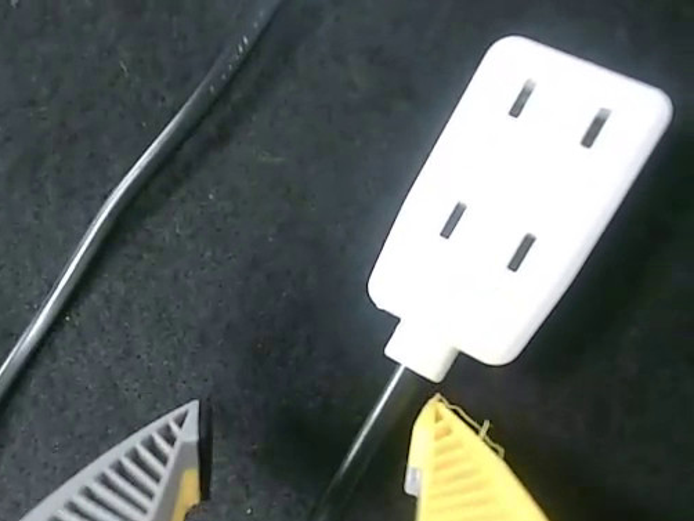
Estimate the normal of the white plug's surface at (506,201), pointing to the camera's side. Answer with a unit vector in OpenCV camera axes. x=-0.19, y=-0.10, z=-0.98
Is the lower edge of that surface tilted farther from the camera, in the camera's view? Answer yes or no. no
